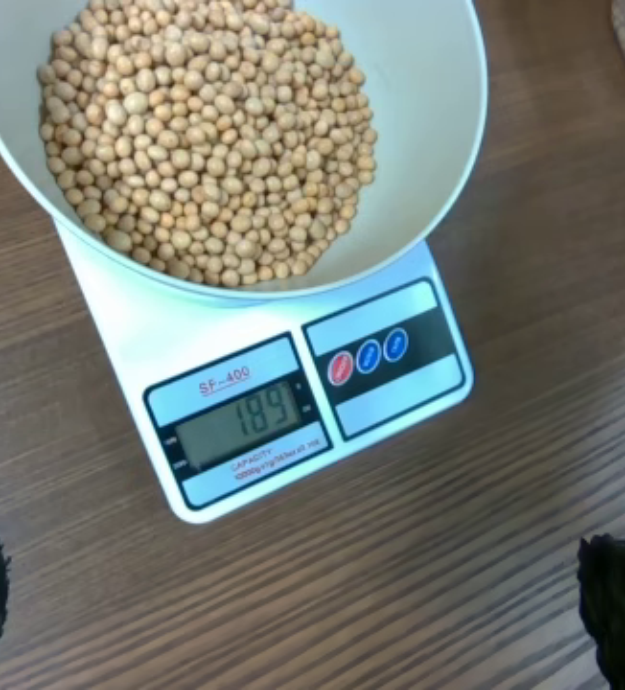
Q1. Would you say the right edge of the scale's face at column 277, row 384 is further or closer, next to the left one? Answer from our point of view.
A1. Further

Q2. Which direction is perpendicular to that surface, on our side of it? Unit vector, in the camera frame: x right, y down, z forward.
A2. x=0.30, y=-0.02, z=-0.96

